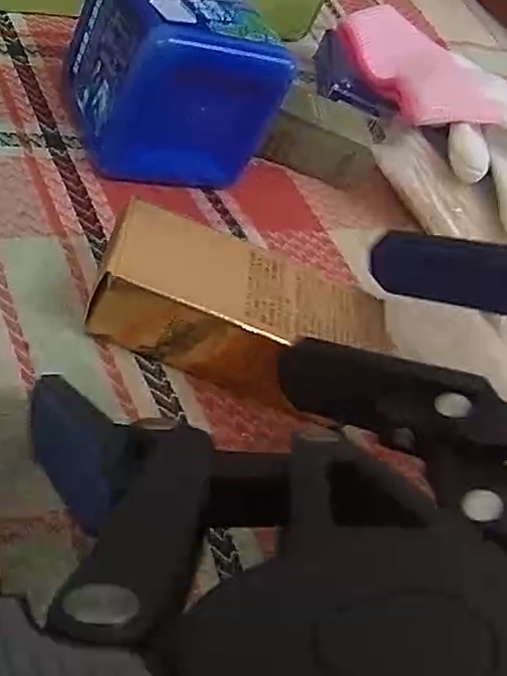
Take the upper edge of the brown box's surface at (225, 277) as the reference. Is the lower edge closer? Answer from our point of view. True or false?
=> true
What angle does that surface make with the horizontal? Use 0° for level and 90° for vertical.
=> 1°
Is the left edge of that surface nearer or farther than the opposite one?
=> nearer
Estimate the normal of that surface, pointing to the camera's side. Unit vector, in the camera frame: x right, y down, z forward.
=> [0.48, -0.54, -0.69]
